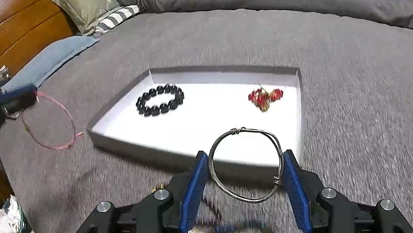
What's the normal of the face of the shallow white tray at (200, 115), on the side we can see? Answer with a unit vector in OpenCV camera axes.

(-0.20, -0.76, -0.62)

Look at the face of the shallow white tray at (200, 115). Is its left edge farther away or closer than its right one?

Farther away

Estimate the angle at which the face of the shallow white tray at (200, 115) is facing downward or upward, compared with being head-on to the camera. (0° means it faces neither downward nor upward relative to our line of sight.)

Up by 51 degrees

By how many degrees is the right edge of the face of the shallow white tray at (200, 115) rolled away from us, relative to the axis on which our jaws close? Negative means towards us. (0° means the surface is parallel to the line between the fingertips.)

-5

